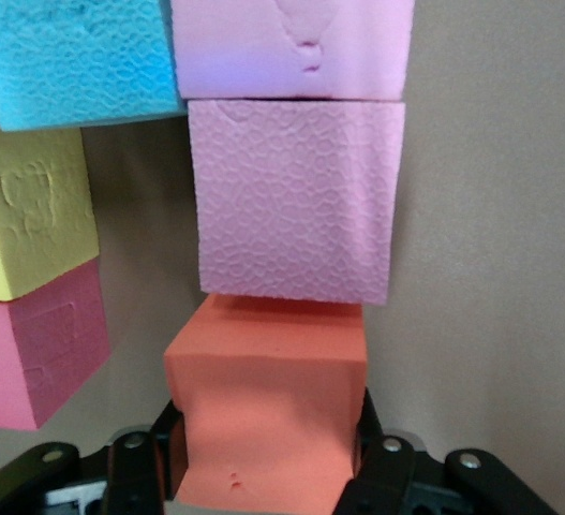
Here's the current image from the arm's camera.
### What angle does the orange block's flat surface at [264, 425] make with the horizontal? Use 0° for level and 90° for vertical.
4 degrees

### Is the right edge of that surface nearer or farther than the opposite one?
nearer

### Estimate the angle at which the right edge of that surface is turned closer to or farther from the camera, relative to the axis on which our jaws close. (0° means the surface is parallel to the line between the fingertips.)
5 degrees closer

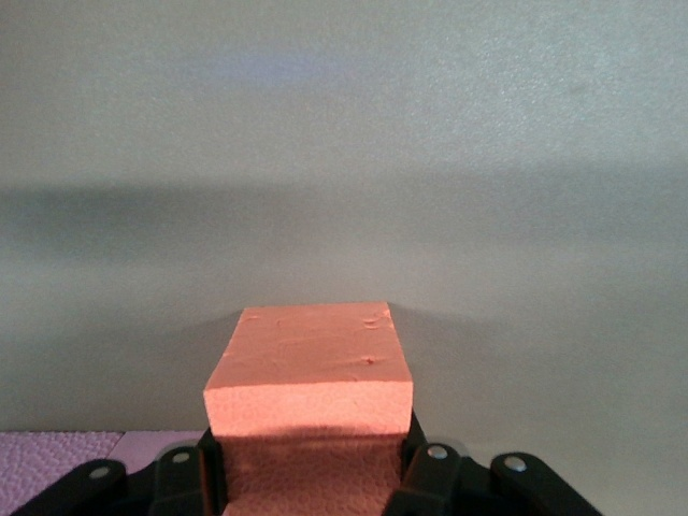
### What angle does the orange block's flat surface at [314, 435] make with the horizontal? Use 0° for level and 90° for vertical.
1 degree

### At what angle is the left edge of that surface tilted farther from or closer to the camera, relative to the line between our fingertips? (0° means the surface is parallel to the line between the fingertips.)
1 degree closer

